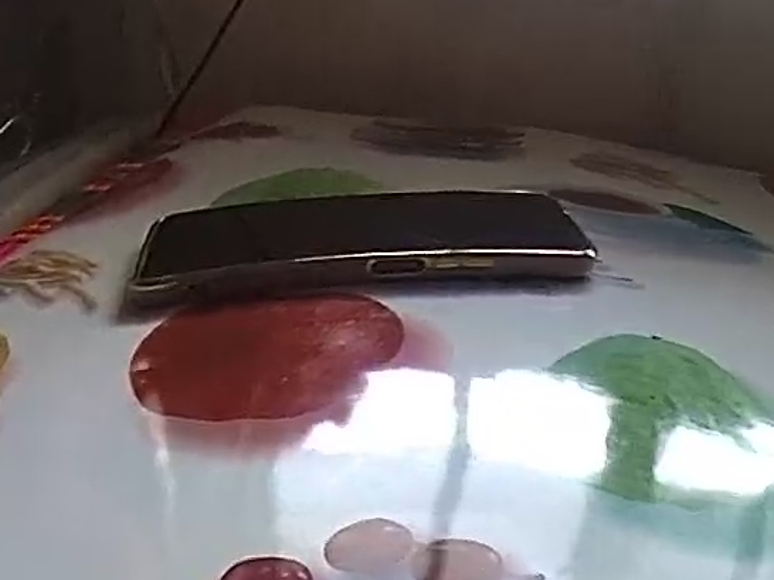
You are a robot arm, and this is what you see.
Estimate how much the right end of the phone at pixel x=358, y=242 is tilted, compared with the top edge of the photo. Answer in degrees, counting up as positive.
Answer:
5
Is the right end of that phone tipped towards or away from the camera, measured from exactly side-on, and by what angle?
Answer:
6 degrees away.
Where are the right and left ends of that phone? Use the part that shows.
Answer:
x=598, y=238 and x=121, y=276
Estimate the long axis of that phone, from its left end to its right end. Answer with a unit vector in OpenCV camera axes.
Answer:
(0.99, -0.04, 0.13)
